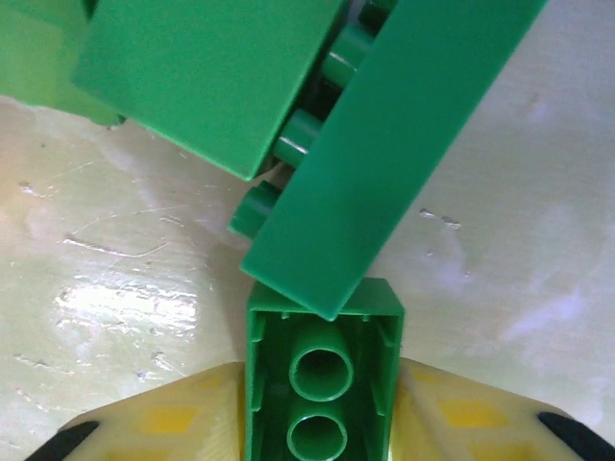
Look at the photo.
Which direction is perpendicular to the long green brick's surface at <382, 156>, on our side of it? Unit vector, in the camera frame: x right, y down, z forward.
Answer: (0.00, 0.20, -0.98)
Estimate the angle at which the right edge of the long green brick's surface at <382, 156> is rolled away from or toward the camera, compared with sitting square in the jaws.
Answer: 1° away
